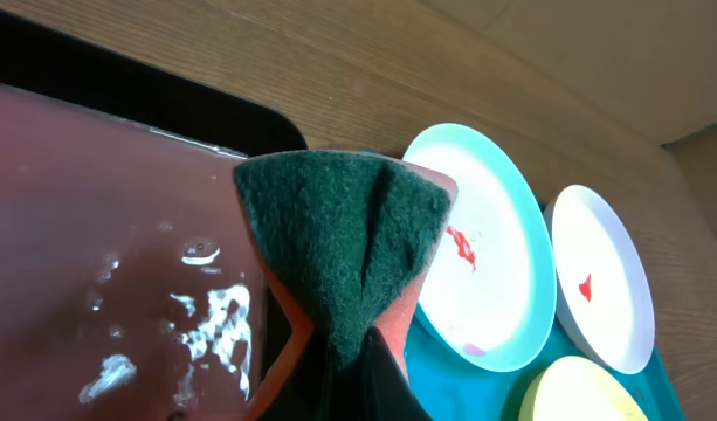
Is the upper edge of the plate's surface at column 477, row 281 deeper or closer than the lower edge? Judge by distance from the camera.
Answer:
Deeper
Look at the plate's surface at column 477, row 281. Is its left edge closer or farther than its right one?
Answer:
Closer
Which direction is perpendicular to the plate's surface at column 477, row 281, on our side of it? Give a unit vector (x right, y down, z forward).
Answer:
(0.57, -0.28, -0.78)
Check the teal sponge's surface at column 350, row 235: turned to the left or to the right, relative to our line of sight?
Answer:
Right
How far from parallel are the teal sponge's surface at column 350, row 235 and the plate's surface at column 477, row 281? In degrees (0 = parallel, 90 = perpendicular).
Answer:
23°
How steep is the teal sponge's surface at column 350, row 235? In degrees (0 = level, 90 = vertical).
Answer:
26°
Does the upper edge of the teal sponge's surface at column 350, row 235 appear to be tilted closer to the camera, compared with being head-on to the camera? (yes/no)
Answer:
No
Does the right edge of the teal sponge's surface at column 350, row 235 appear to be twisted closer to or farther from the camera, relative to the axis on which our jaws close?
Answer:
Farther
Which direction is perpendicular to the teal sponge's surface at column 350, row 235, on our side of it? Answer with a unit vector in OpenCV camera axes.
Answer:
(0.21, -0.25, -0.95)
